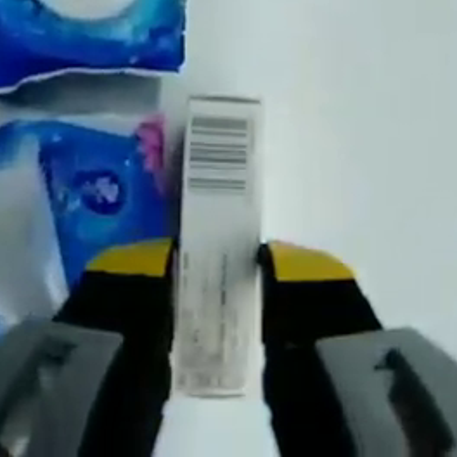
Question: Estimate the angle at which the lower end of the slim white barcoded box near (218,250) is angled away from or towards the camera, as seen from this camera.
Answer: 2 degrees towards the camera

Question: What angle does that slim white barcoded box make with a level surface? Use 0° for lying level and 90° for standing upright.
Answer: 14 degrees

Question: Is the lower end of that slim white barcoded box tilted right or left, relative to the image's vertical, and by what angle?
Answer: 1 degree left

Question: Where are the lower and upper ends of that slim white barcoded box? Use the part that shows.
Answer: (215,398) and (222,98)

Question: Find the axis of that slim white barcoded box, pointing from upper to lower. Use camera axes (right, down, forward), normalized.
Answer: [-0.01, 1.00, -0.09]

